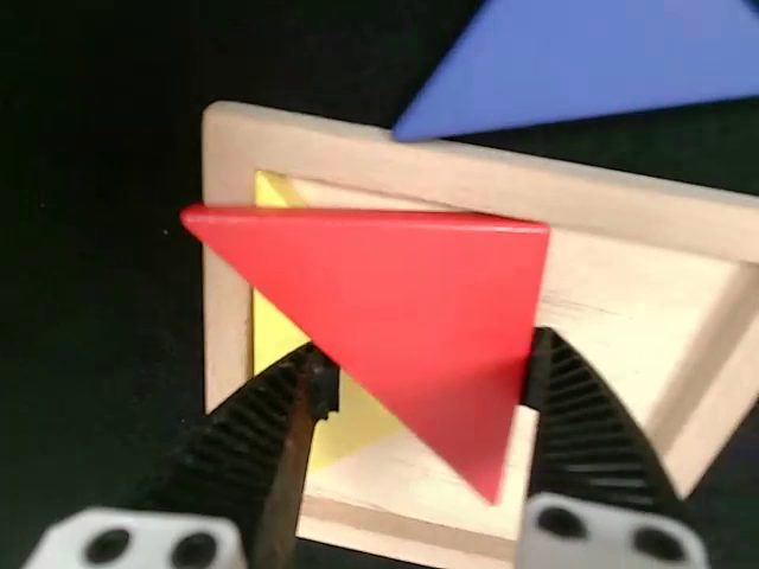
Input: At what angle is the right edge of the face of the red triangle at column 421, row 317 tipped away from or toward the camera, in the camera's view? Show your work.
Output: Normal (right, down, forward): x=-0.07, y=0.54, z=-0.84
Result: 1 degree toward the camera
